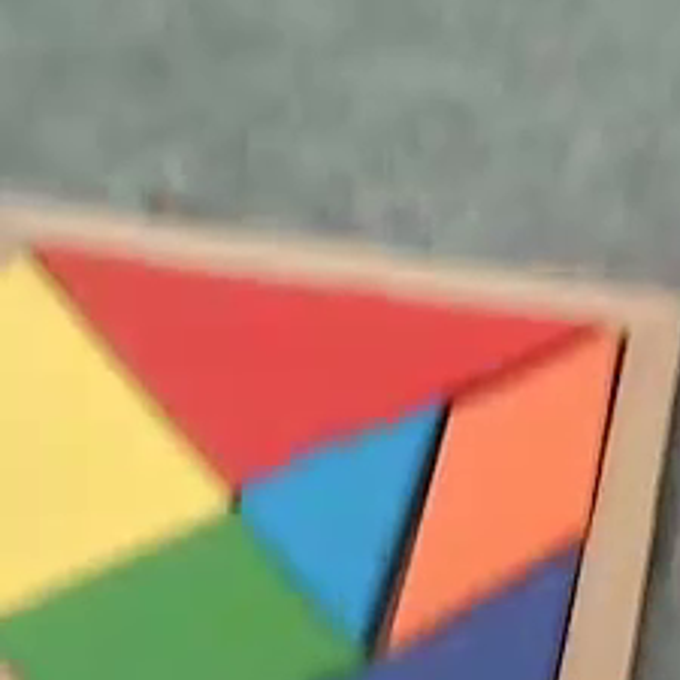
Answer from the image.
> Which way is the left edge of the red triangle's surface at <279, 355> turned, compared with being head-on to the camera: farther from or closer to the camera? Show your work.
Normal (right, down, forward): [-0.11, -0.68, -0.73]
Result: Farther.
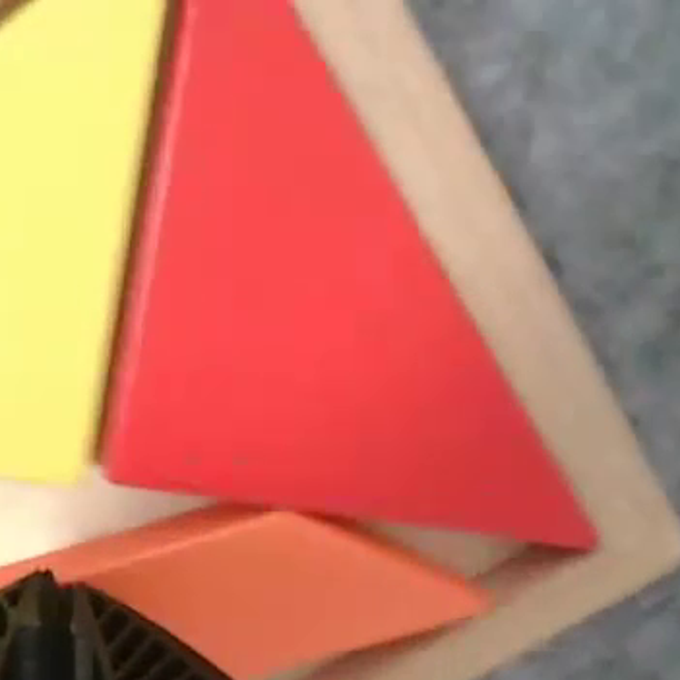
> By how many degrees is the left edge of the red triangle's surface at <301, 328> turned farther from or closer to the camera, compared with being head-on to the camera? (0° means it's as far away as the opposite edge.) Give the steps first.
Normal (right, down, forward): [0.24, 0.22, -0.94]
Result: Closer by 12 degrees.
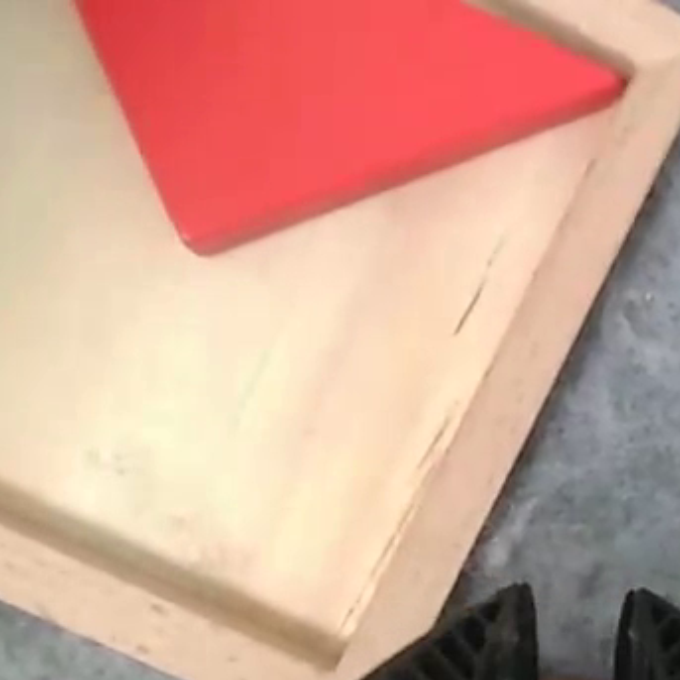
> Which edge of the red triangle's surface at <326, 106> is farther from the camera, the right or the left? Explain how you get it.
Normal (right, down, forward): [-0.15, -0.13, -0.98]
Result: Left.
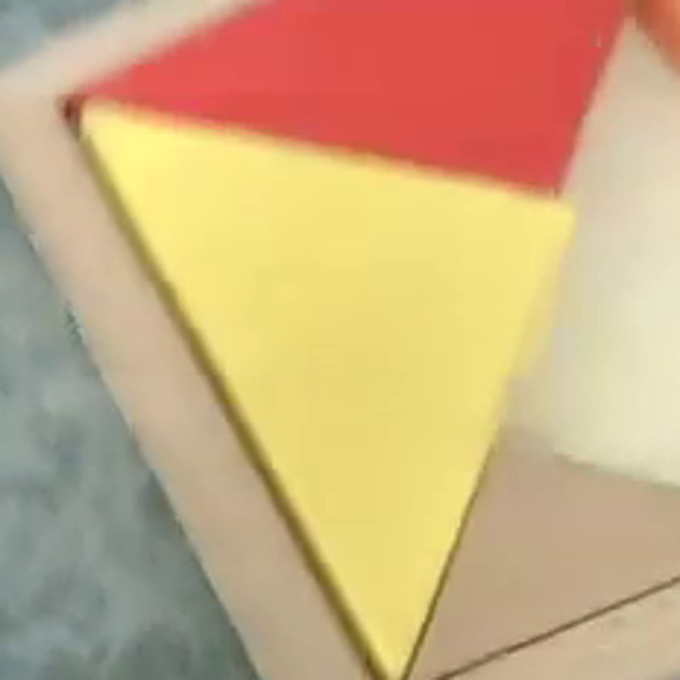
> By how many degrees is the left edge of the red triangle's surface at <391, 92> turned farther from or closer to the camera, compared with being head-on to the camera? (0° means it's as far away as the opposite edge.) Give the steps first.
Normal (right, down, forward): [0.02, -0.53, -0.85]
Result: Closer by 2 degrees.
